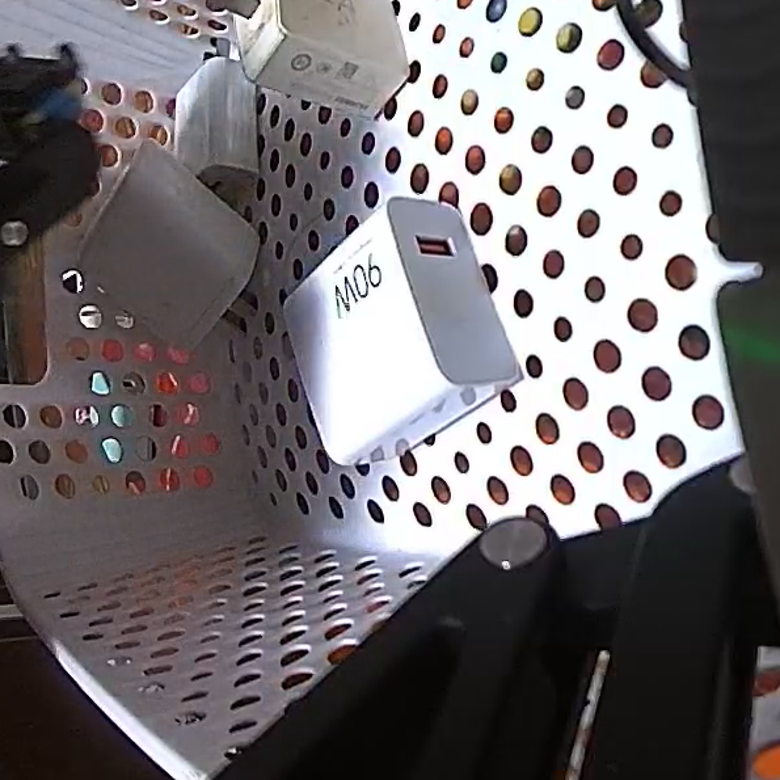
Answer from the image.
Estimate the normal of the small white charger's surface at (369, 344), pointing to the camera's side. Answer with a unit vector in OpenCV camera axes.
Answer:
(-0.76, 0.13, -0.64)
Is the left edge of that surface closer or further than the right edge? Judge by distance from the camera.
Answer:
further
